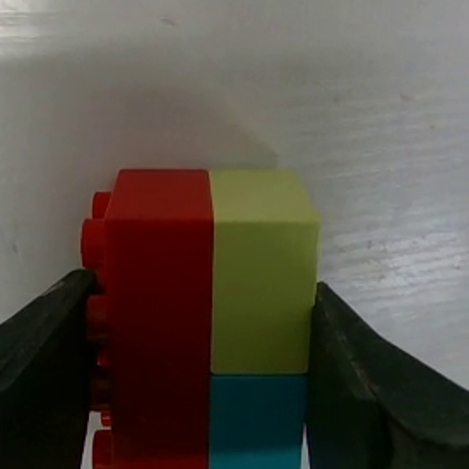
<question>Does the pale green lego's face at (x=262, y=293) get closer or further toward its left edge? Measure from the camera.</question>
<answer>closer</answer>
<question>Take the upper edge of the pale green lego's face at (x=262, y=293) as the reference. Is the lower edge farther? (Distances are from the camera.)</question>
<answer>yes</answer>
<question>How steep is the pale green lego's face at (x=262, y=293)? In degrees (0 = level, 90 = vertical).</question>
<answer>5°</answer>
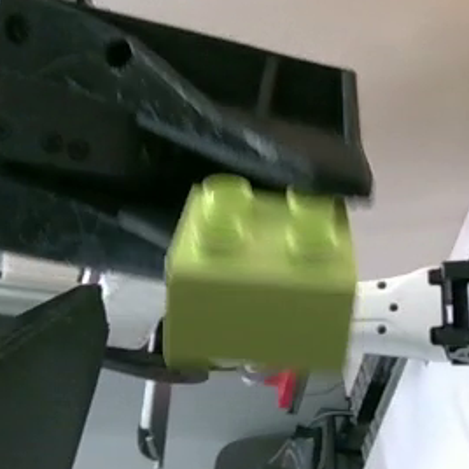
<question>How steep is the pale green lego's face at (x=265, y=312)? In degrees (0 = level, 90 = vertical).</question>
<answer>77°</answer>
